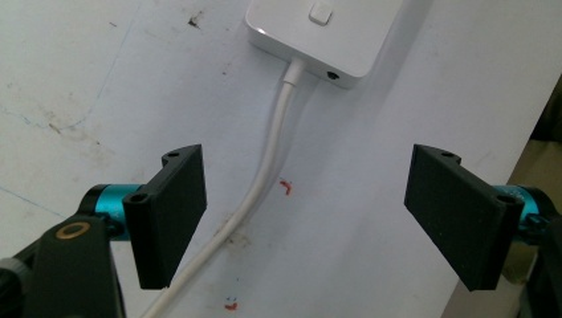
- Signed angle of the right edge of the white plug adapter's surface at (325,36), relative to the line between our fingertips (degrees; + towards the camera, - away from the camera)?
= -1
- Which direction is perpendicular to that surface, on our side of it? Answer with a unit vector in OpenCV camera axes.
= [0.02, 0.01, -1.00]
